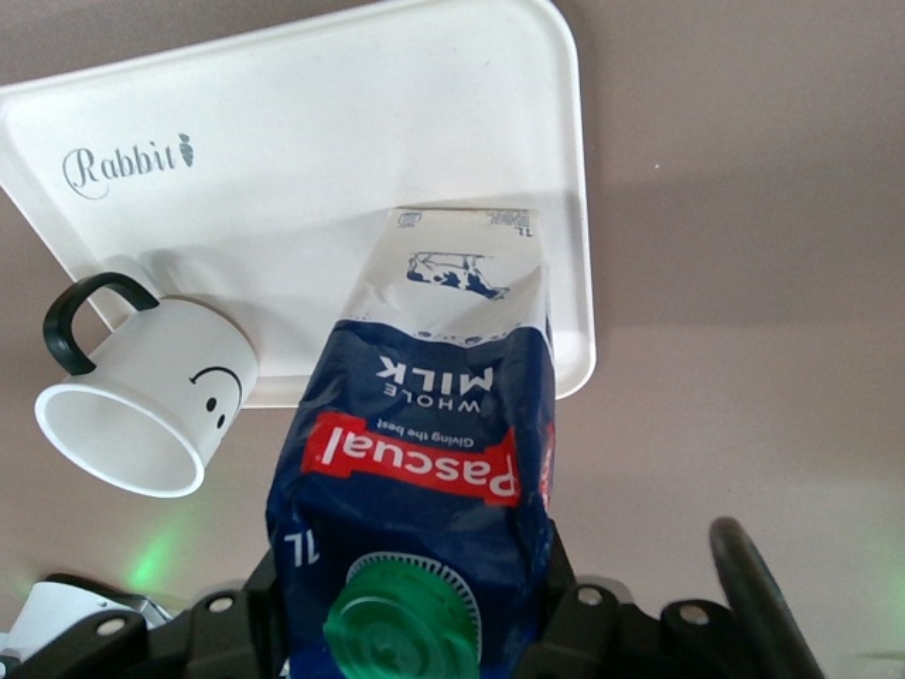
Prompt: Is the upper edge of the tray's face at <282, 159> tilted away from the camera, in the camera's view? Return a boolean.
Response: False

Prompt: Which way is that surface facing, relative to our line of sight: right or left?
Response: Left.

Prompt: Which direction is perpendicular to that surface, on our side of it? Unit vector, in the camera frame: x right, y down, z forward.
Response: [-0.17, 0.64, -0.75]

